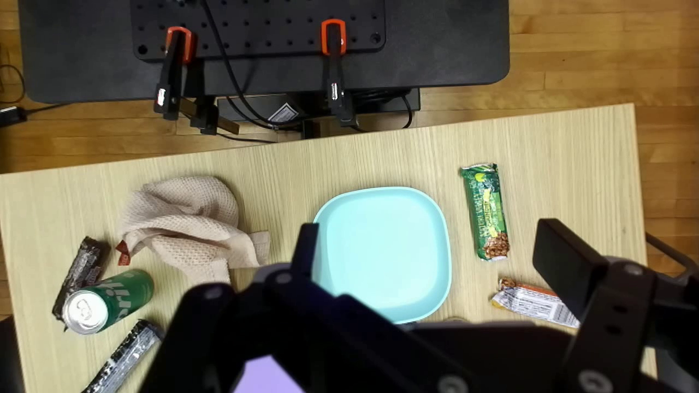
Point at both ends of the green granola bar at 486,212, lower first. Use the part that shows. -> 494,260 and 479,164
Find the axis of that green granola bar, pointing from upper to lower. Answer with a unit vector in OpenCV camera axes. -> [0.17, 0.98, 0.06]
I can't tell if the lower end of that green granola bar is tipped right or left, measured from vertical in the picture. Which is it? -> right
